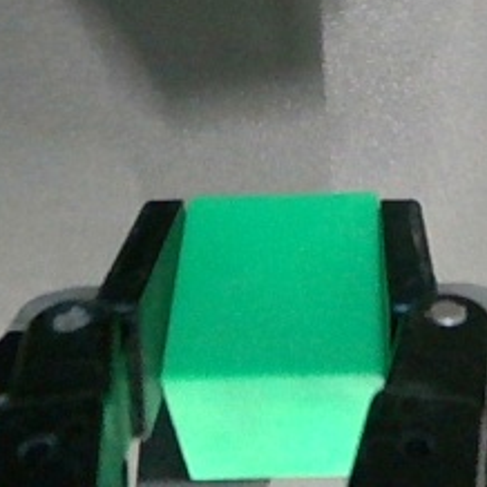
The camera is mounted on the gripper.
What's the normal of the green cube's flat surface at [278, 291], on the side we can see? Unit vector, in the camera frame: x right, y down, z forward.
(-0.09, -0.58, -0.81)
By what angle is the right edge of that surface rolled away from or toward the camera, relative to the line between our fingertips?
0 degrees.
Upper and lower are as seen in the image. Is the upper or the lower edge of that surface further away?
Upper.
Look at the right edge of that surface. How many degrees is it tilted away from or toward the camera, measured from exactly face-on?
Toward by 5 degrees.
